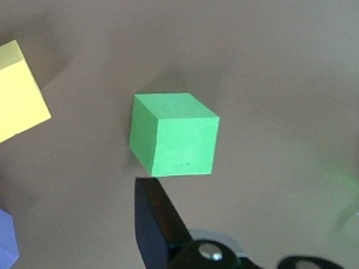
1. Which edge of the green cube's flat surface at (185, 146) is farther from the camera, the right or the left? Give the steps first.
Normal (right, down, forward): [0.40, 0.45, -0.80]
Result: right
